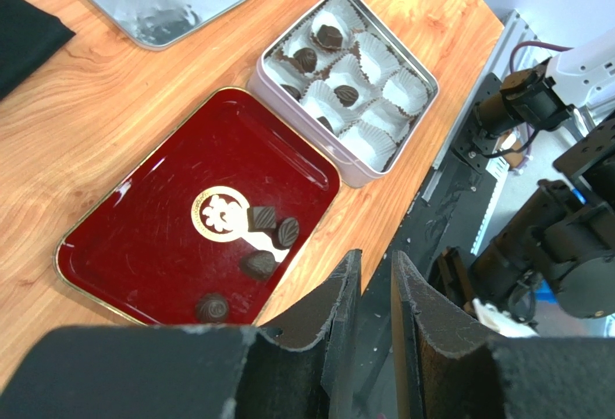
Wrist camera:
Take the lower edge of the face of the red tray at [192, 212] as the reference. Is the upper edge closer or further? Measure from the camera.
further
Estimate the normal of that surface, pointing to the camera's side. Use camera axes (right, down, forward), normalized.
x=0.36, y=-0.23, z=-0.90
